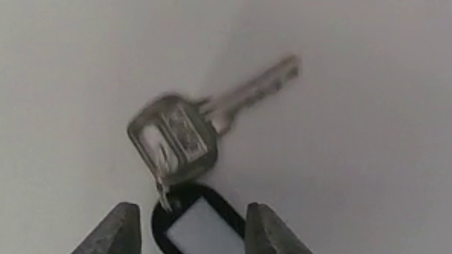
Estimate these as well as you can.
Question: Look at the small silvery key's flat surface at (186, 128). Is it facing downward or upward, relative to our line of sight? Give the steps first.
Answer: Normal (right, down, forward): (0.07, -0.23, -0.97)
Result: Upward

